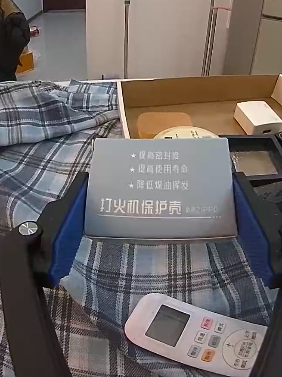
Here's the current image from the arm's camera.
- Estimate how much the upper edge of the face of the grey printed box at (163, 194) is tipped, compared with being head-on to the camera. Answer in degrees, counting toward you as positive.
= -14
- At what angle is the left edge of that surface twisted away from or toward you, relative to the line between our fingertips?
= 0 degrees.
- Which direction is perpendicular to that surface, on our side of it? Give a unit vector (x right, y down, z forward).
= x=-0.06, y=-0.26, z=-0.96
